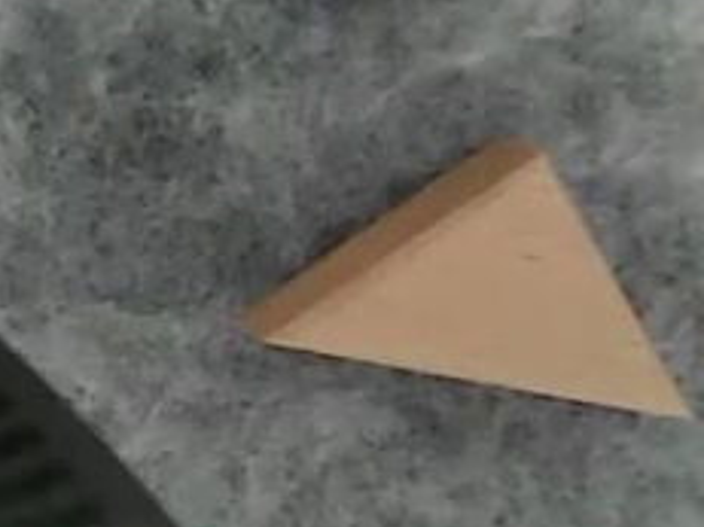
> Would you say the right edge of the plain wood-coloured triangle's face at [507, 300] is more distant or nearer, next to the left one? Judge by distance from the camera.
more distant
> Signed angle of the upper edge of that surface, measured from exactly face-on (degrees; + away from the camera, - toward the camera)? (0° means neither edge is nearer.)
-19
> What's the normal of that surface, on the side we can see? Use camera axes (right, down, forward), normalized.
x=0.42, y=0.27, z=-0.87
